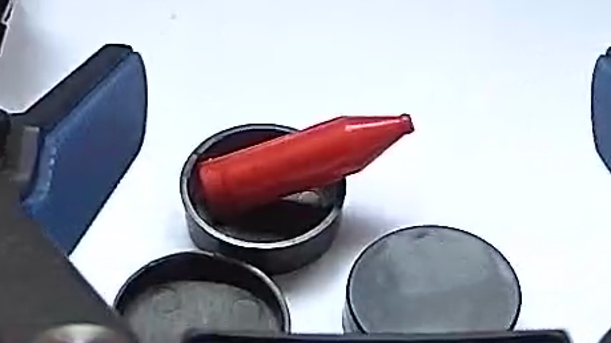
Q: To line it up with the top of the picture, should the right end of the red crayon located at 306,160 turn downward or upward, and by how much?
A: Turn it 20 degrees downward
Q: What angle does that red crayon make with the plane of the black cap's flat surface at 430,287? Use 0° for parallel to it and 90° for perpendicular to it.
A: 18 degrees
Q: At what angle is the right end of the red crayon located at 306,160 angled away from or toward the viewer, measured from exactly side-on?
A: 7 degrees toward the viewer
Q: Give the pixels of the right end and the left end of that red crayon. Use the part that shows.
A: 411,121 and 200,196
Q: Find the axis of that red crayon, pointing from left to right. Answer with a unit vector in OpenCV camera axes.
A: (0.93, -0.34, -0.12)
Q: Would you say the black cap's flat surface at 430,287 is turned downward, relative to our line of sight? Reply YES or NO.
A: NO
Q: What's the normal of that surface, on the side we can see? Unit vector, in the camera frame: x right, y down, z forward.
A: (0.01, -0.63, -0.78)
